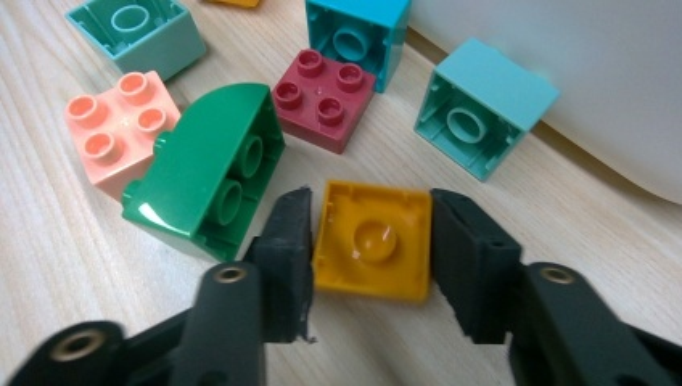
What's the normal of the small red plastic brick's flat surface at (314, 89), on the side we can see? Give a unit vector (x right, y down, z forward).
x=0.00, y=-0.37, z=-0.93
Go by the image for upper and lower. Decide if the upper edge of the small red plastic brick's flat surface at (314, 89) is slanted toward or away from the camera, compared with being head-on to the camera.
away from the camera
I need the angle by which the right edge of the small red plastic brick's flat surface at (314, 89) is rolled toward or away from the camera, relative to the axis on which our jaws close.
0°
